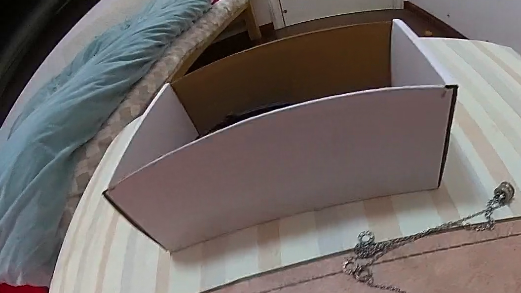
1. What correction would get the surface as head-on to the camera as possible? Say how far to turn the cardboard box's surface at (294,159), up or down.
Turn it 41° up.
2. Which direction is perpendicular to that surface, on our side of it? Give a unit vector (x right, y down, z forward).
(-0.04, 0.63, -0.78)
